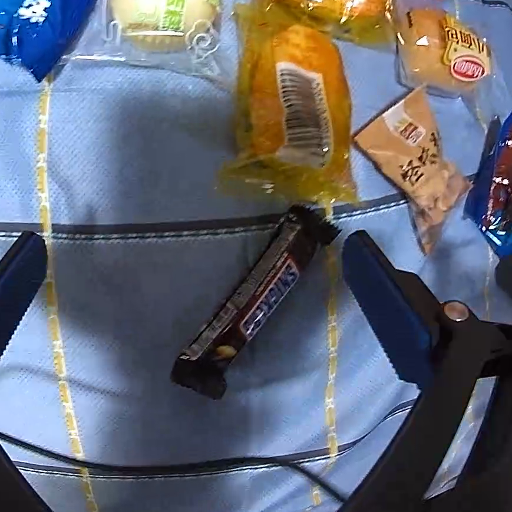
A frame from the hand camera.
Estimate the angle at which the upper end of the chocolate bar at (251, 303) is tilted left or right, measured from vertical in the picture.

Right by 38 deg.

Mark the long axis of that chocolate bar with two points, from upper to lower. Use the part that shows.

(315, 212) and (181, 387)

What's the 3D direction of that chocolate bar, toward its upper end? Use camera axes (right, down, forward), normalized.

[0.58, -0.81, 0.09]

